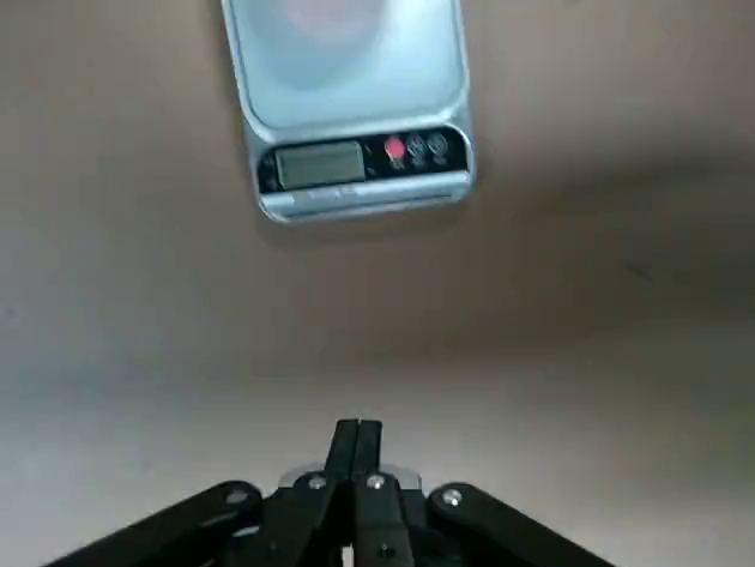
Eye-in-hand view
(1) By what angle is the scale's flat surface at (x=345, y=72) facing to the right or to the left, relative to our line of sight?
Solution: 2 degrees to the right
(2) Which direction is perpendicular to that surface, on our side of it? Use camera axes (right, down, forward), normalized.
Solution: x=0.10, y=0.10, z=-0.99
